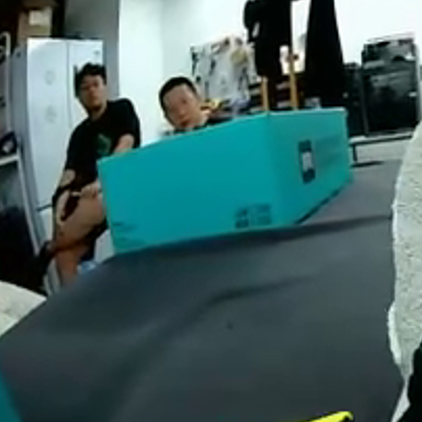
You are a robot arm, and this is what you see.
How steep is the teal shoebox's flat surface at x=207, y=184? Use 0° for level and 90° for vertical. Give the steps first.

Normal (right, down, forward): (-0.50, 0.24, -0.83)
Up: (-0.22, -0.96, -0.15)
Result: 90 deg

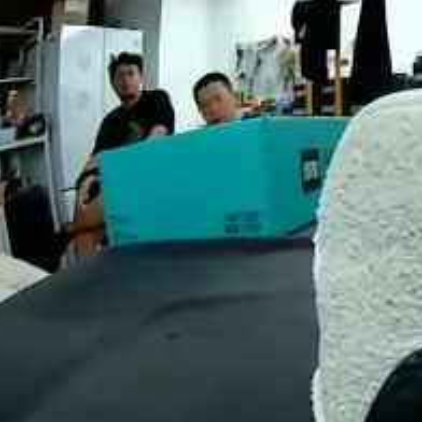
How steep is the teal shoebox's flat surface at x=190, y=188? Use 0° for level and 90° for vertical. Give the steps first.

Normal (right, down, forward): (-0.60, 0.20, -0.78)
Up: (-0.14, -0.98, -0.13)
Result: 90 deg

